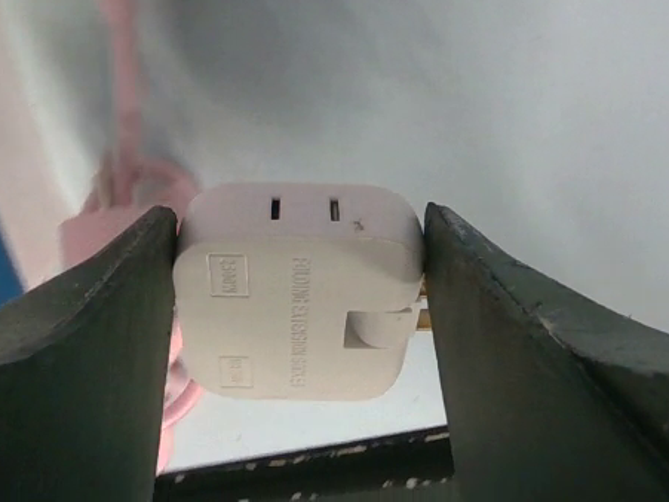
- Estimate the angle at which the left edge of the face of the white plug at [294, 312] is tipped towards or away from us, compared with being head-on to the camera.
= 0 degrees.
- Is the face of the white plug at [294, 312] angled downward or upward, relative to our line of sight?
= Downward.
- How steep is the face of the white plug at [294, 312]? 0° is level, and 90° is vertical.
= 18 degrees.
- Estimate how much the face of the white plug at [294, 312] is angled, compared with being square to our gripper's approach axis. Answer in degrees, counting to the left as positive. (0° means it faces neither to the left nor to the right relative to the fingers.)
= -1
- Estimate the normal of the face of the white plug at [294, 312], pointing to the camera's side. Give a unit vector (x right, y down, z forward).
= (0.05, 0.71, -0.70)
